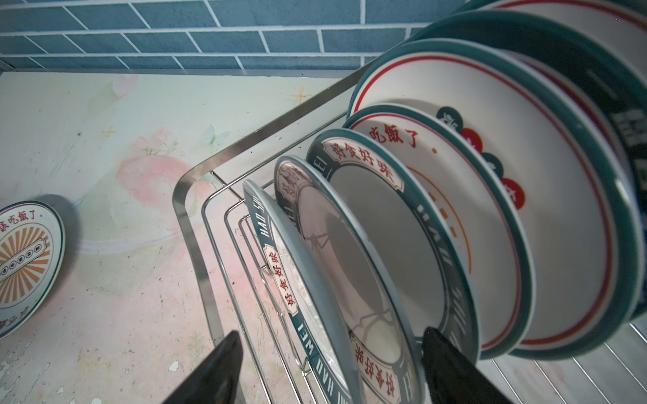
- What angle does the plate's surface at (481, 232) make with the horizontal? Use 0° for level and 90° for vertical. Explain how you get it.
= Normal (right, down, forward): x=-0.85, y=0.32, z=-0.42
Up: x=-0.14, y=-0.33, z=-0.93
Result: 66°
